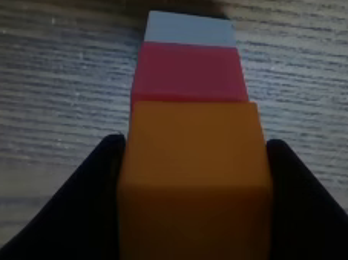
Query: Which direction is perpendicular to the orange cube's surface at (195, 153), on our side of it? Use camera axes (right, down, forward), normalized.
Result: x=0.02, y=-0.77, z=-0.64
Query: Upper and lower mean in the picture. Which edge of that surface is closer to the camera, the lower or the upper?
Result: The lower edge
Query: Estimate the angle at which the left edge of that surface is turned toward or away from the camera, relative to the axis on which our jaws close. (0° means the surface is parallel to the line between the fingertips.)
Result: 3° toward the camera
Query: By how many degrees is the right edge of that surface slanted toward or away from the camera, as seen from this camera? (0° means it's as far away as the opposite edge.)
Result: 3° away from the camera
